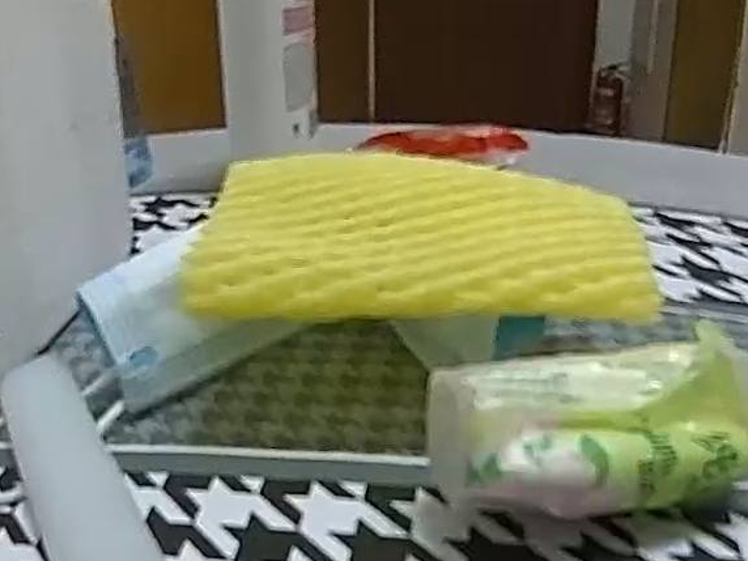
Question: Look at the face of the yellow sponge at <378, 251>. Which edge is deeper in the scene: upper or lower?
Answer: The upper edge

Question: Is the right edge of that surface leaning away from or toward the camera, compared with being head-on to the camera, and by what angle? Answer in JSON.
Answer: {"direction": "toward", "degrees": 2}

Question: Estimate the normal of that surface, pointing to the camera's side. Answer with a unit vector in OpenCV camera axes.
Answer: [-0.03, -0.77, -0.64]

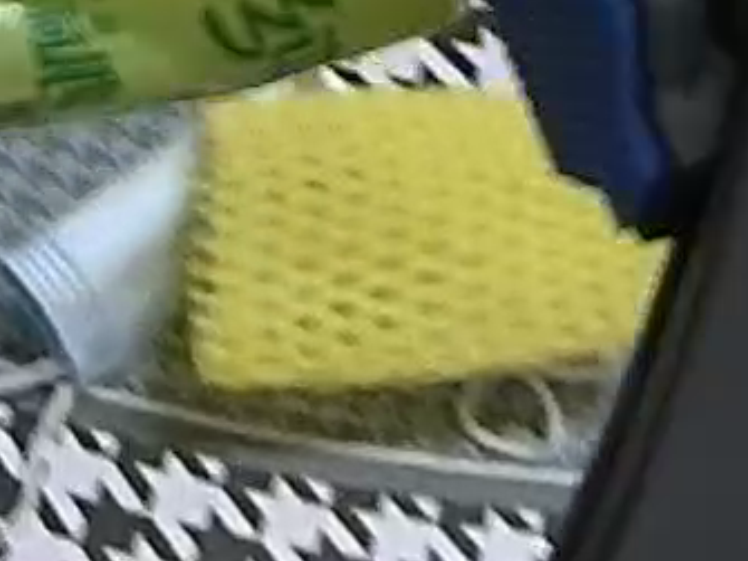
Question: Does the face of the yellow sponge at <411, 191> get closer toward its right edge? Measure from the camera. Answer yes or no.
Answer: No

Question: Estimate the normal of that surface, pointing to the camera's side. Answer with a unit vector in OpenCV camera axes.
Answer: [0.22, -0.24, -0.95]

